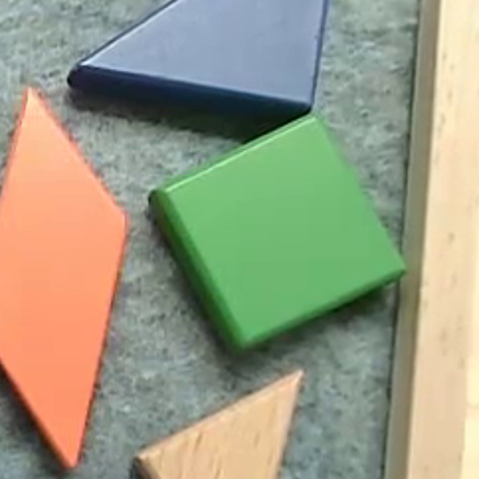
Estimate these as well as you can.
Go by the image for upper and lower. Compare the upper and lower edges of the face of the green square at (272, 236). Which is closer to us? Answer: the lower edge
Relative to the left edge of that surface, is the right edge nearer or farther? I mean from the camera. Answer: farther
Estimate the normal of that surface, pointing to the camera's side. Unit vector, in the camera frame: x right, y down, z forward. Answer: [0.28, -0.24, -0.93]
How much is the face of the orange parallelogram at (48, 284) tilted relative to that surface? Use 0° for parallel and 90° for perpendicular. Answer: 1 degree
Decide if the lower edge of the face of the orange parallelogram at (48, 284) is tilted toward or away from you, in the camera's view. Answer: toward me
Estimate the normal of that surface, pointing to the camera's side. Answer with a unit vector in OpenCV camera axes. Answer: [0.27, -0.24, -0.93]
